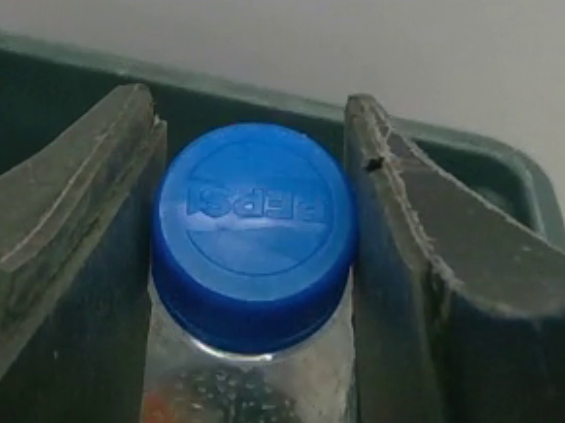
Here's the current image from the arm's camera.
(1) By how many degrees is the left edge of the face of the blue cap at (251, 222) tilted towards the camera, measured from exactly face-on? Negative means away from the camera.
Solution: 1
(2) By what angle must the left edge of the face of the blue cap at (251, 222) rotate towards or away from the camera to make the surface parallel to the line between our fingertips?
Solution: Turn it away from the camera by 2°.
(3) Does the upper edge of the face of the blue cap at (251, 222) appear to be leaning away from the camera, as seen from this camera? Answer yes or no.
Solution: Yes.
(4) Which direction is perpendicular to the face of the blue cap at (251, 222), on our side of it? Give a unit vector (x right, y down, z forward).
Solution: (0.04, -0.49, -0.87)
